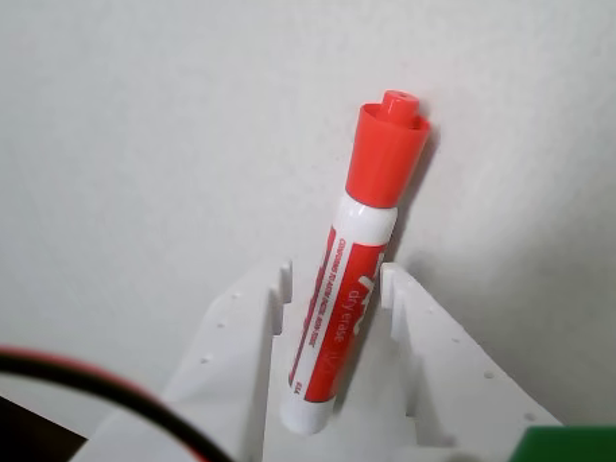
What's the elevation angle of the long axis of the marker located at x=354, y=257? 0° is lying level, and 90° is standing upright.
1°.
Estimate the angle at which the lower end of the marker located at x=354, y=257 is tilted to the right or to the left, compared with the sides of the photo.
To the left by 17°.
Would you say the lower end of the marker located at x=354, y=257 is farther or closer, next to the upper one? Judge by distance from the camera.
Farther.
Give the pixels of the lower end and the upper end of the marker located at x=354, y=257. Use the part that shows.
x=299, y=433 and x=405, y=93
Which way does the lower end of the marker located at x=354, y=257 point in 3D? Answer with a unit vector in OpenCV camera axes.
x=-0.20, y=0.83, z=0.53
